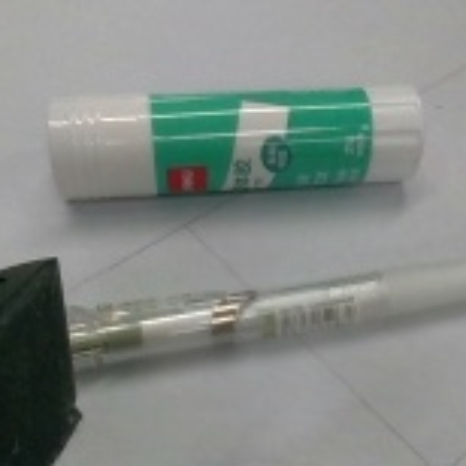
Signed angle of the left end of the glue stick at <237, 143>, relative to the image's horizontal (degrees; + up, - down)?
-3
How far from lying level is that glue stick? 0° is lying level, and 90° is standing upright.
1°
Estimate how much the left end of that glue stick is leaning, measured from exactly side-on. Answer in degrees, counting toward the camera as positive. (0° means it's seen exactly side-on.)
4
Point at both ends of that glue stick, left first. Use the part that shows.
<50, 153> and <422, 135>
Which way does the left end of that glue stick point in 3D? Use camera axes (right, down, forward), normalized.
x=-1.00, y=0.06, z=-0.06
